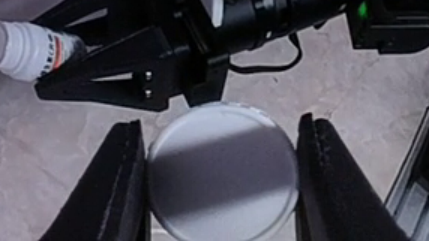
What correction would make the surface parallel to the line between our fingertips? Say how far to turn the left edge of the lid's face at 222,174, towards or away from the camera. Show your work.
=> Normal (right, down, forward): x=0.00, y=-0.03, z=-1.00
Line between the fingertips: x=1.00, y=-0.02, z=-0.01
Result: Turn it 1° away from the camera
